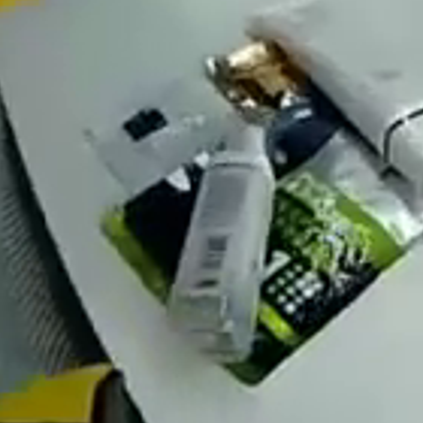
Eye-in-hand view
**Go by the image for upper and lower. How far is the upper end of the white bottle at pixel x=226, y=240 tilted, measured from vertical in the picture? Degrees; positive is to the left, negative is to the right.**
-12

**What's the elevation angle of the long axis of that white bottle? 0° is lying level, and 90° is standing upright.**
3 deg

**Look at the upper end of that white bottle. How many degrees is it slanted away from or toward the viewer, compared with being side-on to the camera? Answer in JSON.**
{"direction": "away", "degrees": 39}

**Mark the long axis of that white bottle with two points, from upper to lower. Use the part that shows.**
x=252, y=124 and x=204, y=357

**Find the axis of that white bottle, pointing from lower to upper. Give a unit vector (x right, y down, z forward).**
x=0.20, y=-0.74, z=0.64

